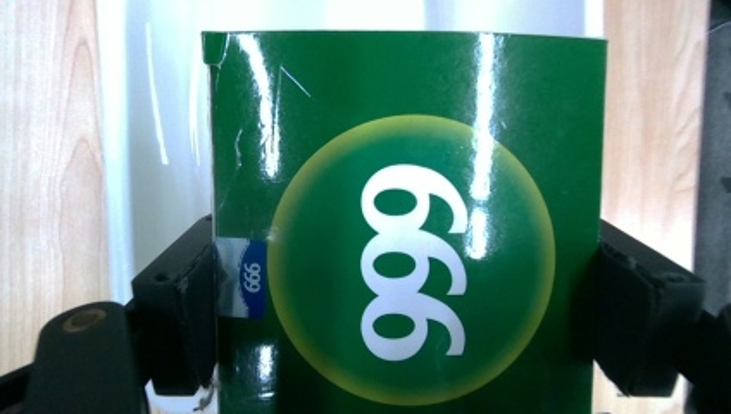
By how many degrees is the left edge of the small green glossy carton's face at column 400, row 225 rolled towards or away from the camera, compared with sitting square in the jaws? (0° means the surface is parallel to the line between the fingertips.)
0 deg
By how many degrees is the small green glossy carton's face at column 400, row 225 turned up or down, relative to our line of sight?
8 deg down
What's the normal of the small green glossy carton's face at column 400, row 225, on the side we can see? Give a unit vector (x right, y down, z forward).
x=0.00, y=0.09, z=-1.00
